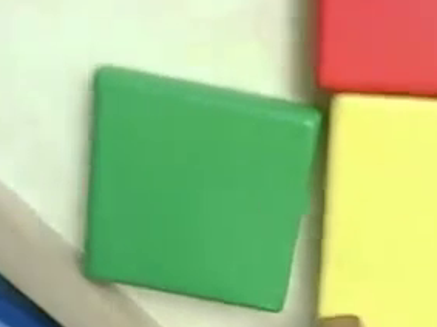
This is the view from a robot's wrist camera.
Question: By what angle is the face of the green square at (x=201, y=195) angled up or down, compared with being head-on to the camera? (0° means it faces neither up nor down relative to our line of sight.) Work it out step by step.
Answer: Normal (right, down, forward): (-0.11, 0.24, -0.96)
Result: down by 17 degrees

